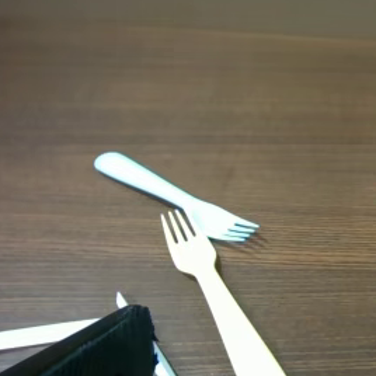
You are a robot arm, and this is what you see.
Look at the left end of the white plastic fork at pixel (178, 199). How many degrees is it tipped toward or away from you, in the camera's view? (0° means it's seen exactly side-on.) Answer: 40 deg away
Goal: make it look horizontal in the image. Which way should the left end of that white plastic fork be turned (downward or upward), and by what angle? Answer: turn it 30 deg down
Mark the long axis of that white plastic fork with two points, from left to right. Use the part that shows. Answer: (99, 155) and (250, 240)
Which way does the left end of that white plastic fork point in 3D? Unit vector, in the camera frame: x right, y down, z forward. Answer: (-0.67, -0.40, 0.63)
